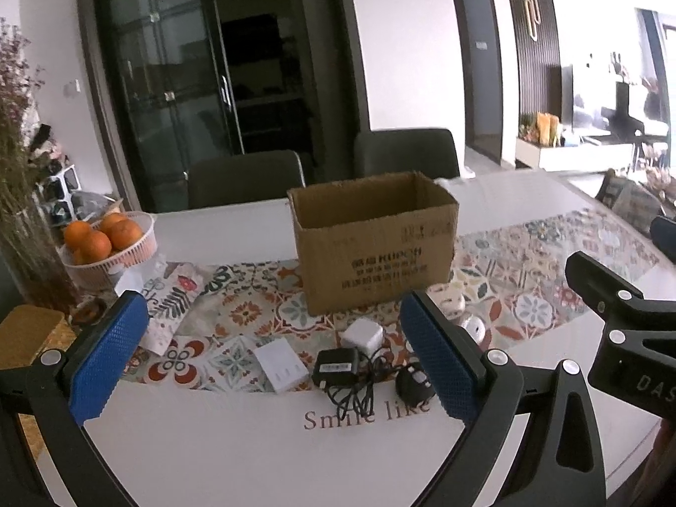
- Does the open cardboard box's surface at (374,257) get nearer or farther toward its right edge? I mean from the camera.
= Farther
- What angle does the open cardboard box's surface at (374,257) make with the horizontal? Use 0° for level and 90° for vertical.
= 89°
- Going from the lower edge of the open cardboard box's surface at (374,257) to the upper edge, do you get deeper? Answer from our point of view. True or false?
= False
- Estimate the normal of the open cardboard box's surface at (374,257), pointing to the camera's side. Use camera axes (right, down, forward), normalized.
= x=0.19, y=0.55, z=-0.82
